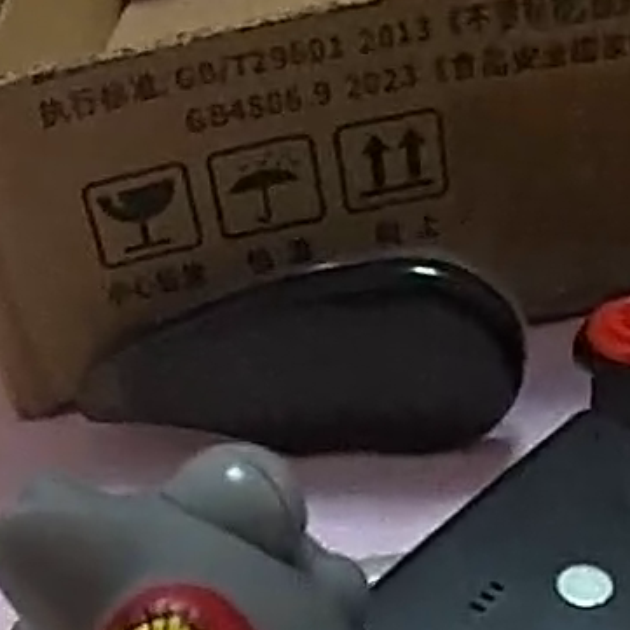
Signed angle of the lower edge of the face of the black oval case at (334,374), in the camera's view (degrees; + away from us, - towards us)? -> 32
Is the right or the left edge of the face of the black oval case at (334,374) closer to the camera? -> The right edge.
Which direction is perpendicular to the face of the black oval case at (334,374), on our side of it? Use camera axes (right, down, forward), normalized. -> [-0.22, 0.48, -0.85]
